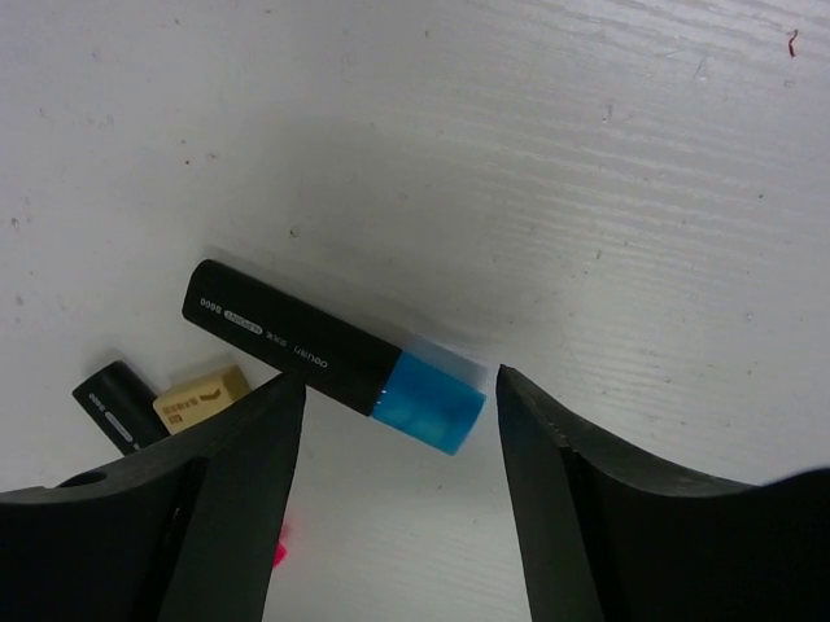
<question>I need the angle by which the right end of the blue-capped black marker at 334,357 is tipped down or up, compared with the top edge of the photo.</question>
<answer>26 degrees down</answer>
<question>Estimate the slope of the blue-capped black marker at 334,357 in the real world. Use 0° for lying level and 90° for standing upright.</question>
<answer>3 degrees</answer>
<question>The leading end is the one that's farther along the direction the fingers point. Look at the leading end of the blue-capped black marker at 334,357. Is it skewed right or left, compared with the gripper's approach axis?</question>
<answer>left</answer>
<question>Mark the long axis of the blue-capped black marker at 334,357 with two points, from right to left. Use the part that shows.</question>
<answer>473,426 and 187,284</answer>
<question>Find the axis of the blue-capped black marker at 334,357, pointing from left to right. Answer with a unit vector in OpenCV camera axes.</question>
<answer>[0.90, 0.44, -0.01]</answer>
